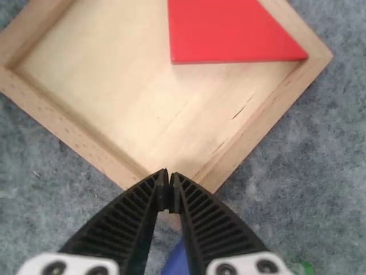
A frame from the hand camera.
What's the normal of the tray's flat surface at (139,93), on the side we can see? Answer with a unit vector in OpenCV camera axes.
x=0.10, y=0.11, z=-0.99
